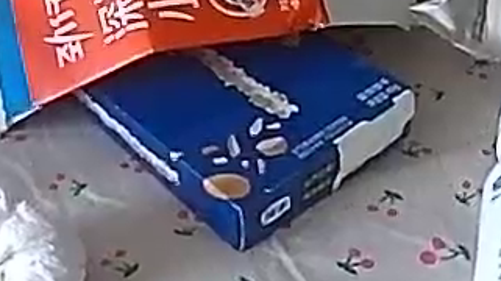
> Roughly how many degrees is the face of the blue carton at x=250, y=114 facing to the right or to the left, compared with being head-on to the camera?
0 deg
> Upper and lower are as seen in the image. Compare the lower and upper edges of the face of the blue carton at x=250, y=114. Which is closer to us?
lower
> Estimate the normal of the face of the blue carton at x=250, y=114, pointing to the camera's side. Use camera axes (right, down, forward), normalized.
(0.00, -0.72, -0.69)
